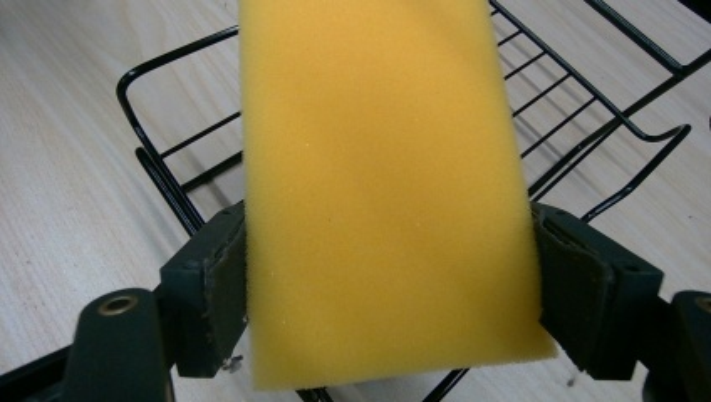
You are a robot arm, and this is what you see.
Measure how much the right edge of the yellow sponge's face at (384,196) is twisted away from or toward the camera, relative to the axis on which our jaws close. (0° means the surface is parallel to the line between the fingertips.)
0 degrees
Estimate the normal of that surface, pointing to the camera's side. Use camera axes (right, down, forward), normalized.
x=0.01, y=-0.13, z=-0.99
